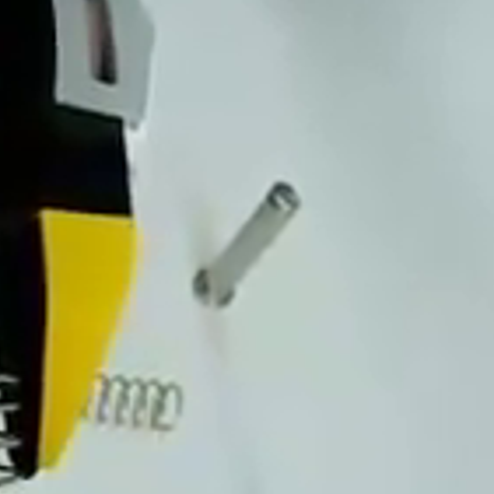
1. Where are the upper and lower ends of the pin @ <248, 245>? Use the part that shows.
<295, 189> and <201, 299>
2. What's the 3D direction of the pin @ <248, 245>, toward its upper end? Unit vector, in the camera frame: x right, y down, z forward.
[0.47, -0.54, -0.70]
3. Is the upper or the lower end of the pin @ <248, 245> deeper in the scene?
the lower end
